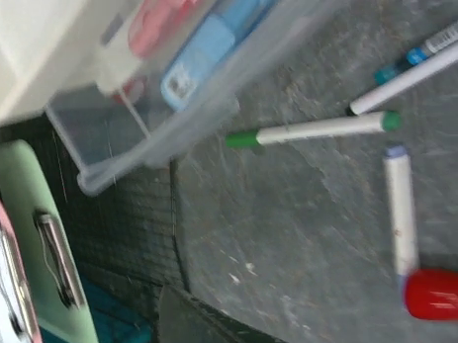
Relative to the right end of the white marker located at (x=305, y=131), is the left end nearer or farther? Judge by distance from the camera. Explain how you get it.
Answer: Ends: left (x=225, y=141); right (x=400, y=119)
Axis, right to left (right, down, forward): x=-0.84, y=0.03, z=0.54
Result: farther
